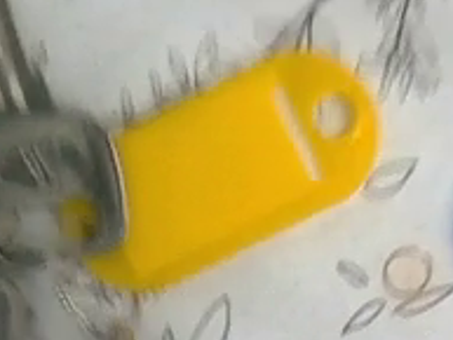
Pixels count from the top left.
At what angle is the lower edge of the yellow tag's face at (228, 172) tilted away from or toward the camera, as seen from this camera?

3° toward the camera.

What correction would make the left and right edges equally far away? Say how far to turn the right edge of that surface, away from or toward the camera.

Turn it 1° away from the camera.

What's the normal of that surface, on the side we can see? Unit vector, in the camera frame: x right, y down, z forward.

[-0.03, -0.05, -1.00]

